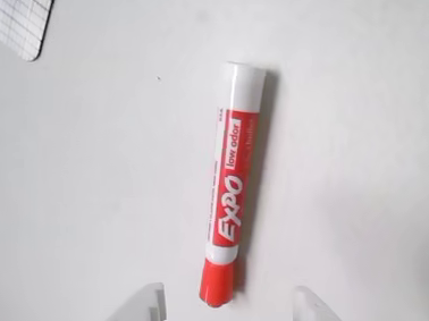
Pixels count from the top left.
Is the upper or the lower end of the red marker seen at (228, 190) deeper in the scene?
the lower end

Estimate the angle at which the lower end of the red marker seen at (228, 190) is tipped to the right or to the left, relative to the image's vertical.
8 degrees to the left

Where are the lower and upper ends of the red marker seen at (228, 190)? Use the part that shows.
(212, 306) and (245, 65)

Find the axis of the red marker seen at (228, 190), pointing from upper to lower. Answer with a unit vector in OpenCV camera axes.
(-0.13, 0.95, 0.27)

